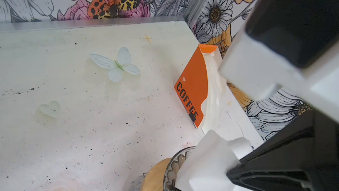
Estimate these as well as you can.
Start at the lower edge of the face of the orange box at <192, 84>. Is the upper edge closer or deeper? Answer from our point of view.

closer

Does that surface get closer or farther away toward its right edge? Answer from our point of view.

closer

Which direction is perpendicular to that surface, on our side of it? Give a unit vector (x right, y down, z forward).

x=-0.82, y=0.18, z=-0.54

